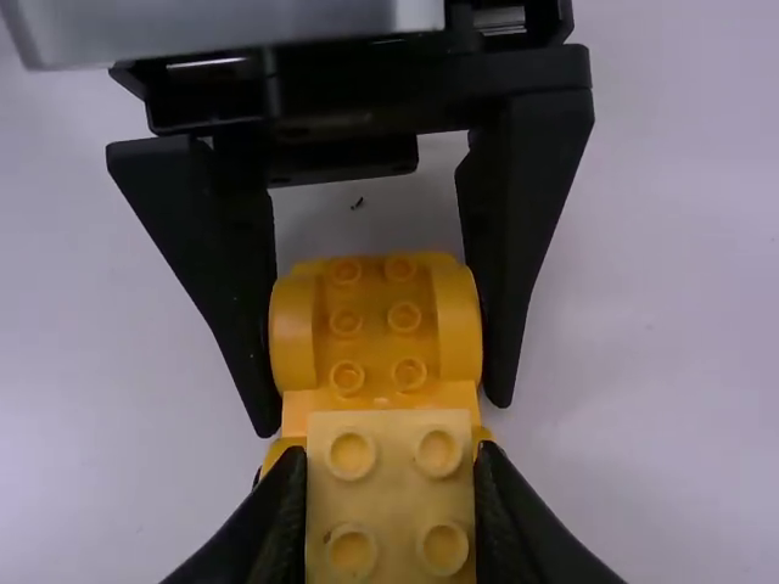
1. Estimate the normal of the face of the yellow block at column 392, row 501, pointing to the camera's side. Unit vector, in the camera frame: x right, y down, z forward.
x=0.08, y=-0.36, z=-0.93
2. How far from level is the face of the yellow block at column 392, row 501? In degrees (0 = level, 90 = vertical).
12°
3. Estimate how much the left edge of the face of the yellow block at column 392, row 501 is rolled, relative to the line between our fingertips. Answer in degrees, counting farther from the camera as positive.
-5
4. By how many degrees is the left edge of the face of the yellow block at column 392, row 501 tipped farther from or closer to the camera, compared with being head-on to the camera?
closer by 5°
